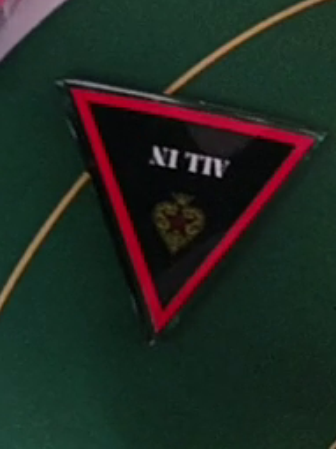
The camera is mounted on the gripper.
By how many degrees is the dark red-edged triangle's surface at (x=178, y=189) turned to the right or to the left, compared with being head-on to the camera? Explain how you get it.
Normal (right, down, forward): x=0.15, y=-0.07, z=-0.99
Result: right by 9 degrees
